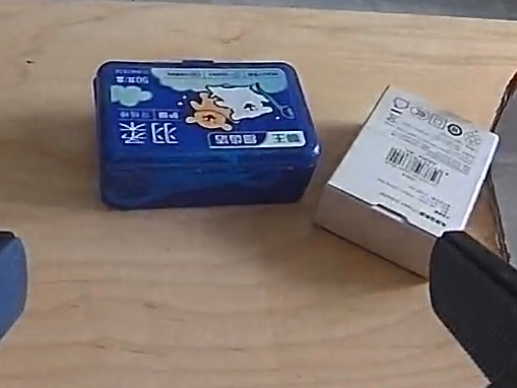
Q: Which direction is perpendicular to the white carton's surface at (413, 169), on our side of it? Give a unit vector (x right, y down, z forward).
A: x=0.17, y=-0.63, z=-0.75
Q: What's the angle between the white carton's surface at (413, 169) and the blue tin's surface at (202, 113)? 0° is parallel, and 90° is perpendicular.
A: 1°
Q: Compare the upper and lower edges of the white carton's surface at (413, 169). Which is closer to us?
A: lower
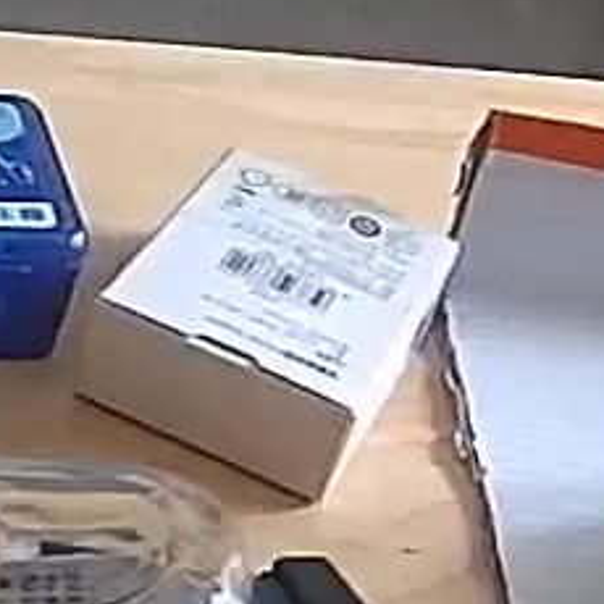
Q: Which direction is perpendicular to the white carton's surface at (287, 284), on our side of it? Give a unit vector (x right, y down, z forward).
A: x=0.26, y=-0.79, z=-0.56
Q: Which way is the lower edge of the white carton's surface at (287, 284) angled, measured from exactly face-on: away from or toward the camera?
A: toward
